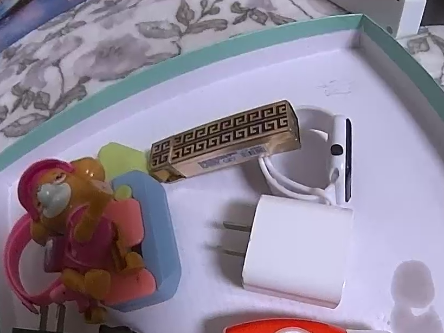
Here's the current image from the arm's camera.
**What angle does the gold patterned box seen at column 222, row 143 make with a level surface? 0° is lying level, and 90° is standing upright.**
18°

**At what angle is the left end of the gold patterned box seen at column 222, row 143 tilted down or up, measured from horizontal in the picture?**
Down by 17°

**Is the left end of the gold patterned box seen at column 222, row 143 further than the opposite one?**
Yes

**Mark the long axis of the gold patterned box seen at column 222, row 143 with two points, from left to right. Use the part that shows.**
column 147, row 169 and column 299, row 123

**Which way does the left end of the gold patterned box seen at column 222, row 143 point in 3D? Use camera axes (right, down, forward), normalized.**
x=-0.88, y=0.26, z=0.41

